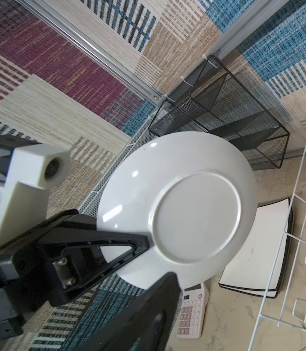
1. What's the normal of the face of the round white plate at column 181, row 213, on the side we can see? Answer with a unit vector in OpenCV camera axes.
x=-0.11, y=0.14, z=-0.98
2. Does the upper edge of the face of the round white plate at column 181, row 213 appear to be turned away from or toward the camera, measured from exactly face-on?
toward the camera
